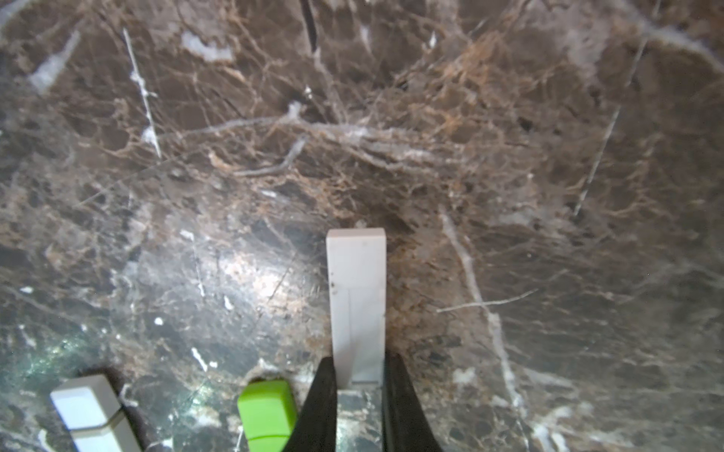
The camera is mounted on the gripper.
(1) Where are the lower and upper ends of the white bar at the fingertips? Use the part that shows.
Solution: (358, 388) and (355, 228)
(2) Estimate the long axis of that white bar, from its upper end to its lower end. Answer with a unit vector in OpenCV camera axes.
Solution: (0.01, 0.97, 0.25)
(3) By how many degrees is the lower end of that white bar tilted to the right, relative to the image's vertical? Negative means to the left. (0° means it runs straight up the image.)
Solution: 1
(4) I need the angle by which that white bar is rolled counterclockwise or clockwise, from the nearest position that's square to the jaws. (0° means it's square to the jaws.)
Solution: 1 deg CCW.
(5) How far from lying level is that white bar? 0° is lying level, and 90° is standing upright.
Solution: 1 deg.
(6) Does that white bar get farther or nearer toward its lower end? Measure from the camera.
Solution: Farther.
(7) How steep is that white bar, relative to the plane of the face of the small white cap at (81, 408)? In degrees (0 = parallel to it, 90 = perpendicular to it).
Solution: 3 deg.
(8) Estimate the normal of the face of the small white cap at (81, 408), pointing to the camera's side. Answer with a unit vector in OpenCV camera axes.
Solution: (-0.01, 0.20, -0.98)
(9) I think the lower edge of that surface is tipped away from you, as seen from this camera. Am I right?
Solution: Yes.
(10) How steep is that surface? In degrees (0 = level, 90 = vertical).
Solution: 2 deg.
